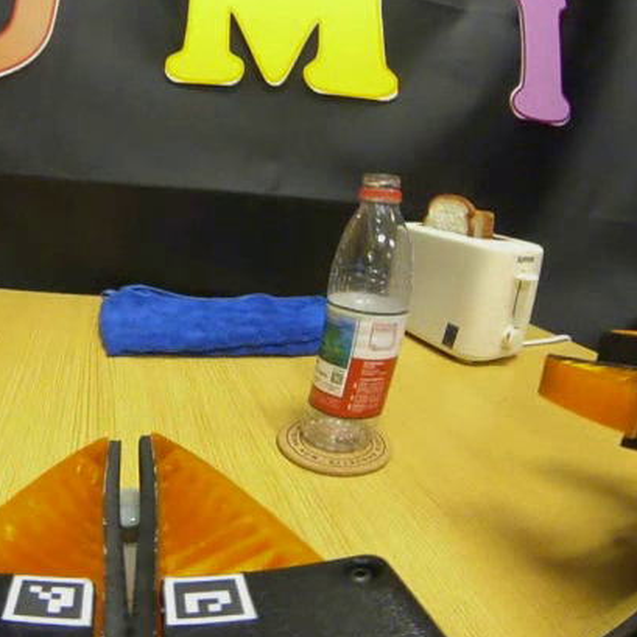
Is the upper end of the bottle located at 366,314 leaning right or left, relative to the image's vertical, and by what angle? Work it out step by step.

Ends: upper 377,174; lower 338,453
Result: 8 degrees right

